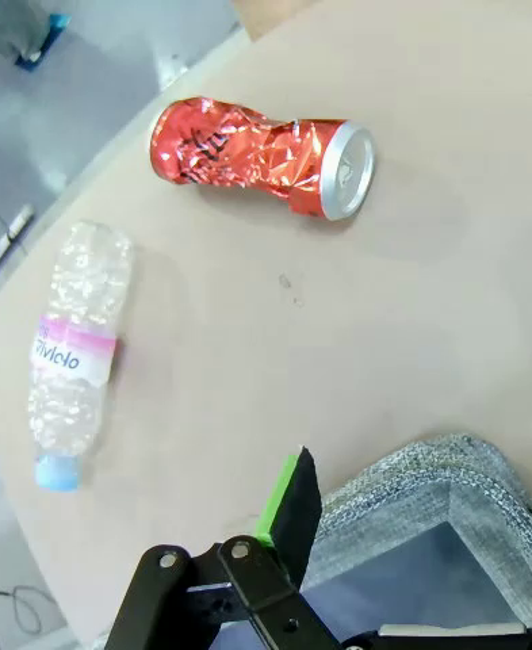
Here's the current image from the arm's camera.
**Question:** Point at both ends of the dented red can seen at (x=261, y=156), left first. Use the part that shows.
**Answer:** (x=151, y=131) and (x=370, y=186)

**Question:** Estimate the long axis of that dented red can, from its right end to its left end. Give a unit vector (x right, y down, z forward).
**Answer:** x=-0.82, y=-0.35, z=0.46

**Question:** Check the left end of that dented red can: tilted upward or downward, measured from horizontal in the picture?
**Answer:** Upward

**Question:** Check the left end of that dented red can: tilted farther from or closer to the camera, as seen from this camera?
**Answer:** Farther from the camera

